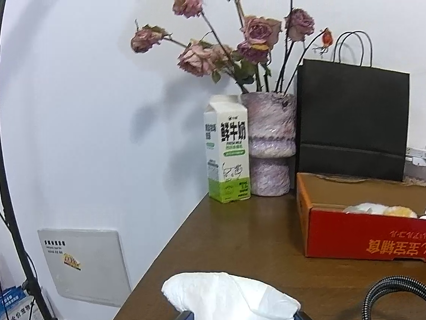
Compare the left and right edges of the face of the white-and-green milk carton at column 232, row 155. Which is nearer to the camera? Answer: Left
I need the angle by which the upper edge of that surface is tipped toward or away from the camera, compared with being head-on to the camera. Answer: Toward by 7 degrees
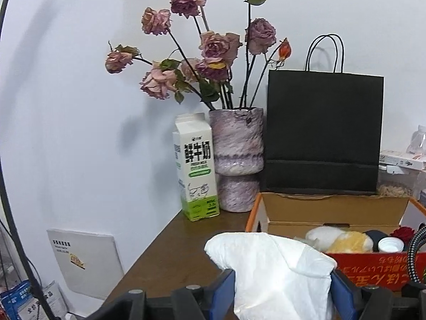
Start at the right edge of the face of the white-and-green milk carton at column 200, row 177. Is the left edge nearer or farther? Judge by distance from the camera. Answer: Nearer
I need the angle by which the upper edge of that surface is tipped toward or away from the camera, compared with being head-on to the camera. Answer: Toward by 12 degrees
